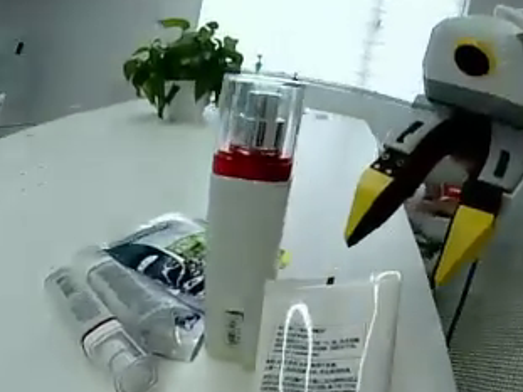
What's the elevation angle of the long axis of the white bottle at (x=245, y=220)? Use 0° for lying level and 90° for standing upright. 86 deg.
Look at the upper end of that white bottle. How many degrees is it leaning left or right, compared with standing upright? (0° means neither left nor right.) Right by 2 deg.
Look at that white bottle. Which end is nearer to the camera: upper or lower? Upper.
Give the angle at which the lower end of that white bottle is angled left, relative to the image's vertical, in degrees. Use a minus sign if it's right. 9
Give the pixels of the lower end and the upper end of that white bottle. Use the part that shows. (x=226, y=365) and (x=272, y=77)
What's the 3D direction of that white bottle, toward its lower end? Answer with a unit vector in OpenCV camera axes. (-0.16, 0.95, 0.28)
